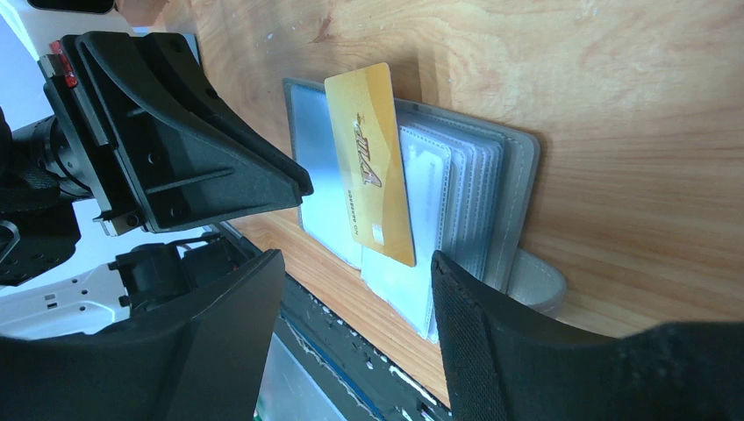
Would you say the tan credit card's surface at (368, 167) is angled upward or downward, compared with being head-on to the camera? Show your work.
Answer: Normal (right, down, forward): (-0.80, 0.29, -0.53)
Result: down
